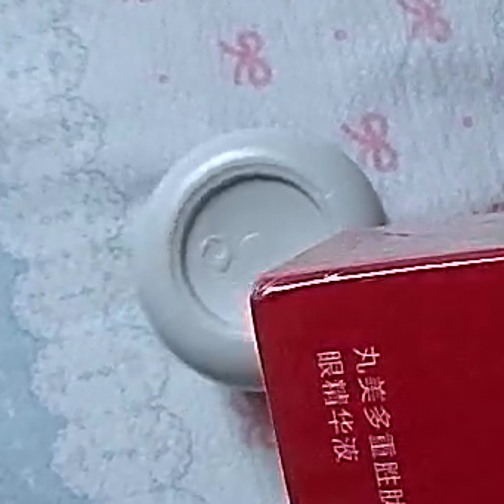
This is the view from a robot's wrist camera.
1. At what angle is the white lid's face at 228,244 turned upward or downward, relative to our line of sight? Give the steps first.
Normal (right, down, forward): [-0.17, -0.13, -0.98]
Result: 8 degrees upward.
